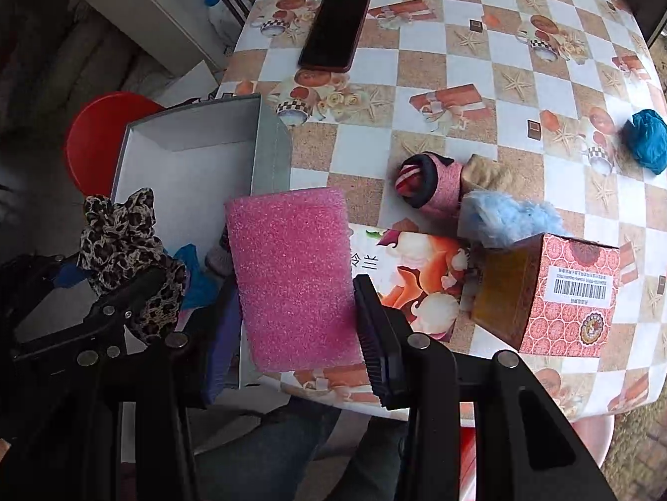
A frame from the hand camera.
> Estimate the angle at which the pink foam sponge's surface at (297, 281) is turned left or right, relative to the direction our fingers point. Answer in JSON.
{"direction": "left", "degrees": 4}
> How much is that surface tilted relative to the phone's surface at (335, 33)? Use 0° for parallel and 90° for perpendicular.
20°
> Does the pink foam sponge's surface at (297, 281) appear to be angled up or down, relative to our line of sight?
down
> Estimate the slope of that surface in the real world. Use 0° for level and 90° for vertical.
20°
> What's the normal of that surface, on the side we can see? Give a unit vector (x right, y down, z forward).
x=0.05, y=0.18, z=-0.98
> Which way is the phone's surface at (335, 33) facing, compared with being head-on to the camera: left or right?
left
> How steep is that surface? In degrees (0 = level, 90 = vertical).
1°
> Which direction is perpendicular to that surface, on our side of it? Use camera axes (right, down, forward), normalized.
x=-0.20, y=-0.05, z=-0.98
